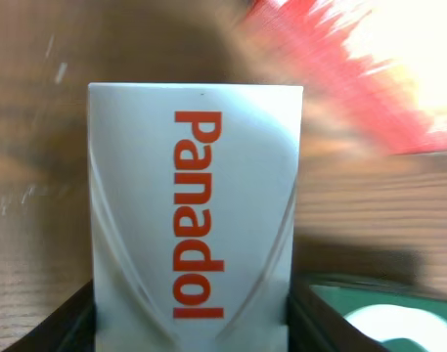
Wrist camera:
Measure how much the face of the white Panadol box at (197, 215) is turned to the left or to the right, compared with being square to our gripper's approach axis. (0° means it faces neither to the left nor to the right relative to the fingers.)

3 deg to the right

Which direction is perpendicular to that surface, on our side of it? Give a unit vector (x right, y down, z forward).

(0.16, 0.07, -0.98)

